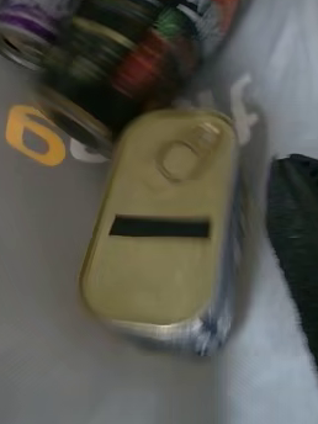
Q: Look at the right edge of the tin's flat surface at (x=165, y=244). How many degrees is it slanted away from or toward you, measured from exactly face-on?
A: toward me by 10 degrees
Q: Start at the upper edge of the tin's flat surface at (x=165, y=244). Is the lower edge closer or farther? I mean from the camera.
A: closer
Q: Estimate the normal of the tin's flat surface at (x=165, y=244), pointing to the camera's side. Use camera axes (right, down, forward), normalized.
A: x=-0.18, y=-0.29, z=-0.94
